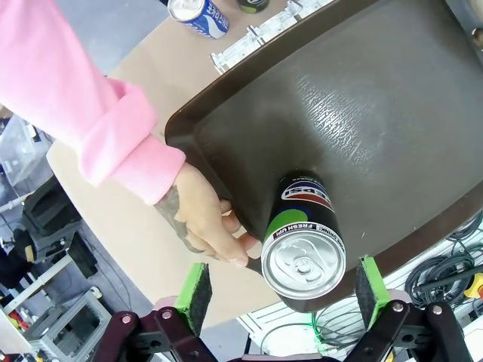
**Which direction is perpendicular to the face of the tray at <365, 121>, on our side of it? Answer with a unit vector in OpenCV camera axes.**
[-0.14, 0.32, -0.94]

